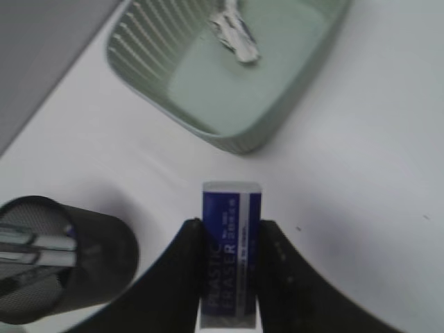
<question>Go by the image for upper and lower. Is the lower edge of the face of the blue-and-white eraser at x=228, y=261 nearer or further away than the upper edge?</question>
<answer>further away</answer>
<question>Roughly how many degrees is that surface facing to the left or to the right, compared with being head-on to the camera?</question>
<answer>to the right by 3°</answer>
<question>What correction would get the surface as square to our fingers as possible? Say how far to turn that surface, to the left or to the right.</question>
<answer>turn it to the left by 2°</answer>
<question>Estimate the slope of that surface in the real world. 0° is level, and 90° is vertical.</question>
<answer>25°</answer>
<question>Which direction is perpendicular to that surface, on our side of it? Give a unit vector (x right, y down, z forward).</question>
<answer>[0.02, 0.16, -0.99]</answer>
